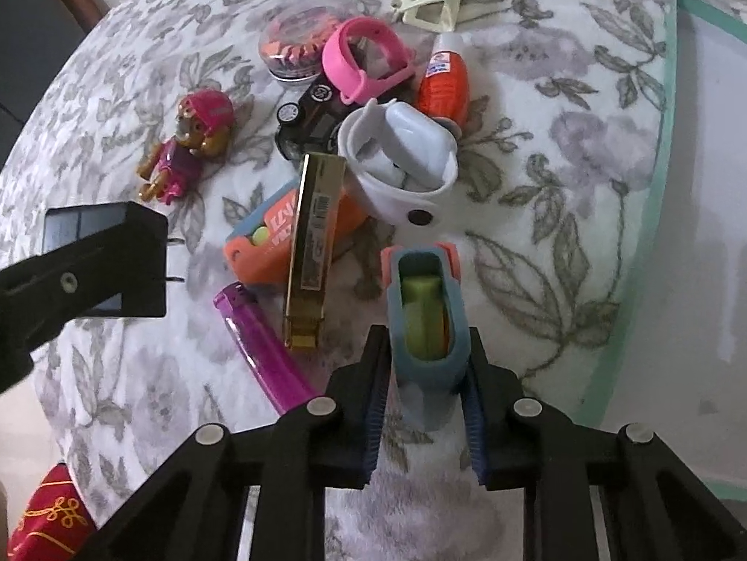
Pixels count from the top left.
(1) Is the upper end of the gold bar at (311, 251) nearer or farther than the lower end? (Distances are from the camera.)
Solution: nearer
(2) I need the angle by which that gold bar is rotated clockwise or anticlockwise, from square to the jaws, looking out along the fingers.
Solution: clockwise by 11°
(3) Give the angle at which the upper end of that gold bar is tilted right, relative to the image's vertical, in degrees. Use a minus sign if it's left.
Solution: 8
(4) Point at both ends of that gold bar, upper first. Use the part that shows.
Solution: (327, 153) and (300, 350)
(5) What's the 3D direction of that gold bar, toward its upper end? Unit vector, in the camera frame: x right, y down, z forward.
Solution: [0.17, -0.95, -0.27]
